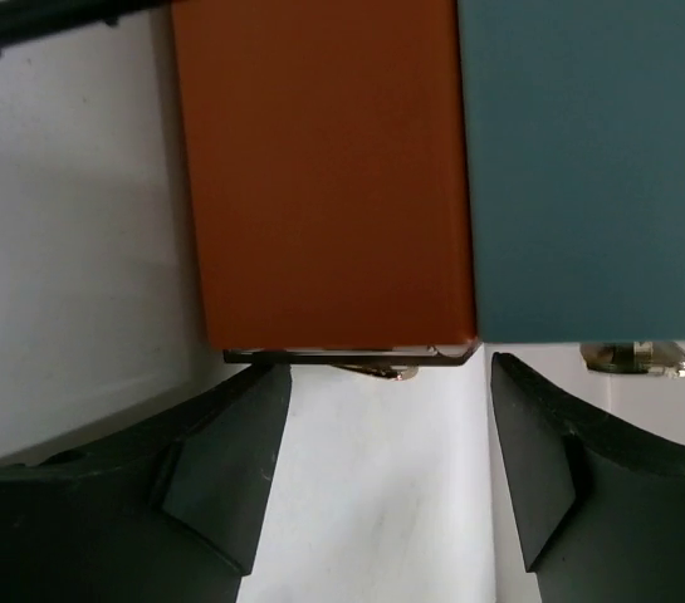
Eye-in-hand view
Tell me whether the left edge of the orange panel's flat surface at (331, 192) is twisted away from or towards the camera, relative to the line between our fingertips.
away
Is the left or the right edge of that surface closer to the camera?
right
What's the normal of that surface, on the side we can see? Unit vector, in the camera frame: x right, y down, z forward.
[-0.43, 0.11, -0.89]
